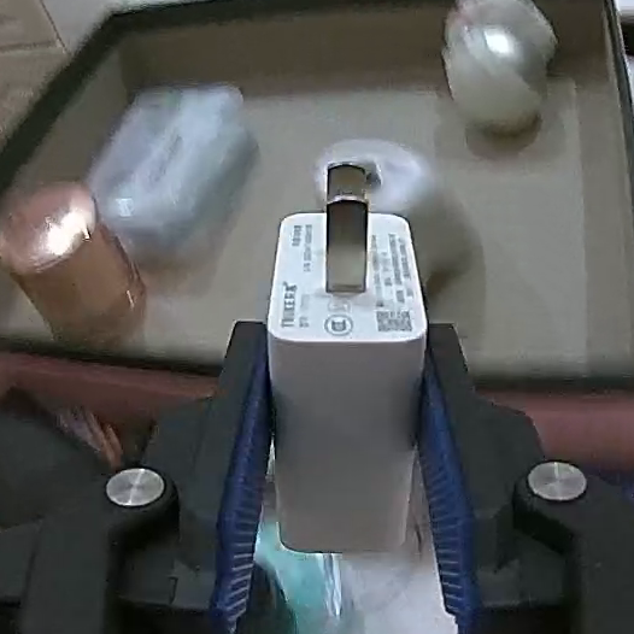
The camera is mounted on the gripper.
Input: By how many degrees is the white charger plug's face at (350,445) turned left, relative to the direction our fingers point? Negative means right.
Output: 1
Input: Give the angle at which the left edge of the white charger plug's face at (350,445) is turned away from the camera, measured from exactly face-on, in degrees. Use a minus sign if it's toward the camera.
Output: 0
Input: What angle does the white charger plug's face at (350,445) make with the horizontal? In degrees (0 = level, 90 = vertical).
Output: 75°.
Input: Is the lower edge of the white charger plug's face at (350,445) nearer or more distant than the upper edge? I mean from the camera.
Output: More distant.
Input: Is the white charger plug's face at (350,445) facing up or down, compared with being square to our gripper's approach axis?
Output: Down.
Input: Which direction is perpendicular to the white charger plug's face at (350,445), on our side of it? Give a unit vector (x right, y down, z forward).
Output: (-0.03, 0.59, -0.81)
